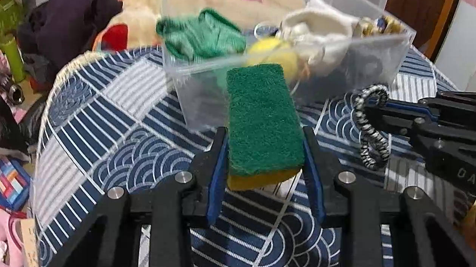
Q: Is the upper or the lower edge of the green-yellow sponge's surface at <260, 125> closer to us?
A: lower
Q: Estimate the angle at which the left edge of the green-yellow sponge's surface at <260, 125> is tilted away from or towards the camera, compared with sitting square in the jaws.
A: towards by 6 degrees
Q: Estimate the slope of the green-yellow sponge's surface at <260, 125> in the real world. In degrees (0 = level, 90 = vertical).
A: 12 degrees
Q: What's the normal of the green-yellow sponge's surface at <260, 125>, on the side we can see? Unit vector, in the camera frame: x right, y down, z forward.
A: x=0.02, y=-0.44, z=-0.90
